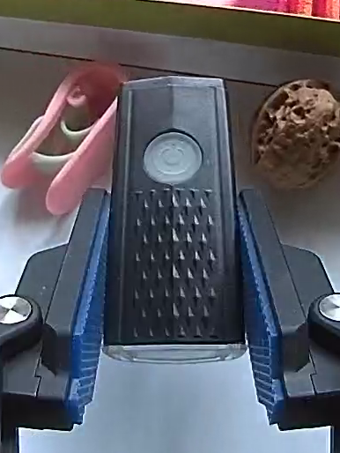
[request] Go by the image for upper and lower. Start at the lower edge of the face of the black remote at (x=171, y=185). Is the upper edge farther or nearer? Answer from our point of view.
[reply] Farther
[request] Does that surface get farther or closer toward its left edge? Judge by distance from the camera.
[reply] Farther
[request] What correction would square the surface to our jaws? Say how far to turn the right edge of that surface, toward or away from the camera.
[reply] Turn it 8 degrees away from the camera
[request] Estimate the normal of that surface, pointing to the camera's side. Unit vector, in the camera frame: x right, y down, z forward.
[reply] x=-0.14, y=-0.38, z=-0.92
